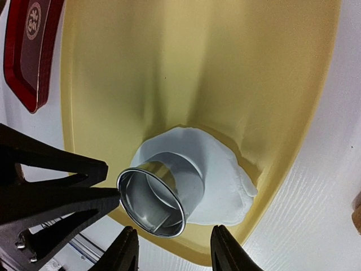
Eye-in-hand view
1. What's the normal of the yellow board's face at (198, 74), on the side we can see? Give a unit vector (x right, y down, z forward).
[-0.42, 0.33, -0.85]
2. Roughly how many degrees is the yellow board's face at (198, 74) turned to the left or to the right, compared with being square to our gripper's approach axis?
To the left by 26 degrees.
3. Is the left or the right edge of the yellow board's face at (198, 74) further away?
The left edge.
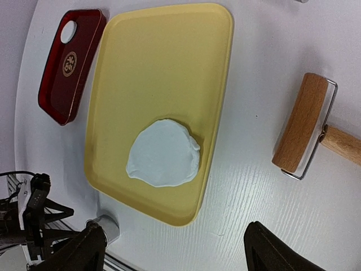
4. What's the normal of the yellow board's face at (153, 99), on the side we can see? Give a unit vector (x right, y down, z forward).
[-0.41, 0.05, -0.91]
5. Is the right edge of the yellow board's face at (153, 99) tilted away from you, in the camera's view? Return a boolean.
False
